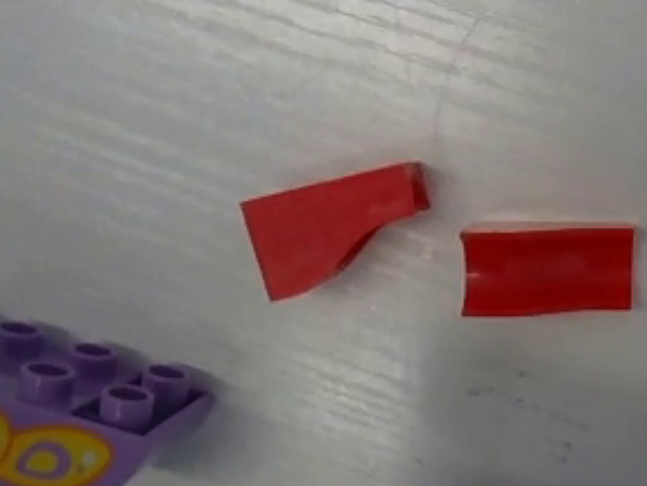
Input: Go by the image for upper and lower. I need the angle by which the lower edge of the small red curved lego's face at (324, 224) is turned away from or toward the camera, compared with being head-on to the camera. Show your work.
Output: Normal (right, down, forward): [-0.28, 0.12, -0.95]
Result: 6 degrees away
